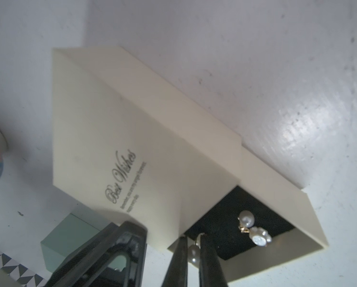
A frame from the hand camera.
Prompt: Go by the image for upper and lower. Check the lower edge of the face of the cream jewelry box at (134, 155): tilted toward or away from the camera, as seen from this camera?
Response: Away.

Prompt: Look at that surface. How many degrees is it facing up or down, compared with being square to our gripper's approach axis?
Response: Down by 4 degrees.

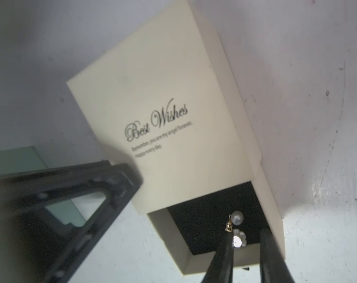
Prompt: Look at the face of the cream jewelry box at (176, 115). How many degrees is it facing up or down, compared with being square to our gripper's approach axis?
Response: Up by 12 degrees.

